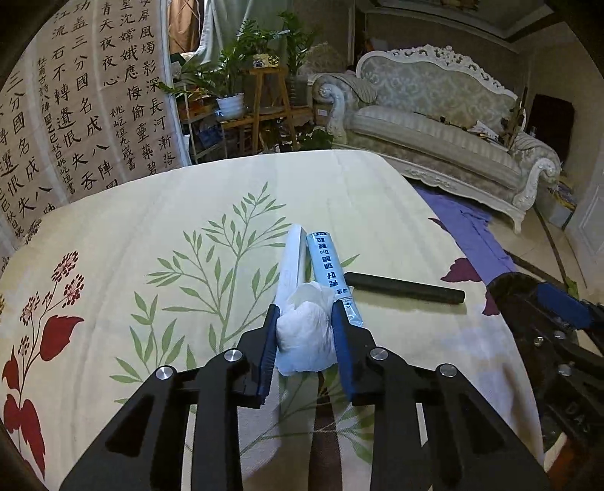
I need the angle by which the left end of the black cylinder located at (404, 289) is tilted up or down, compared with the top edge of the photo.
9 degrees up.

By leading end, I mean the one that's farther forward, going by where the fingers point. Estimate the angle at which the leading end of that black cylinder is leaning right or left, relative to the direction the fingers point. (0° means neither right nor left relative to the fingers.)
75 degrees left.

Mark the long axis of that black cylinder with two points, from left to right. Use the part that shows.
(343, 278) and (464, 298)

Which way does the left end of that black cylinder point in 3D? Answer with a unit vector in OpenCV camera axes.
x=-0.96, y=-0.16, z=0.22

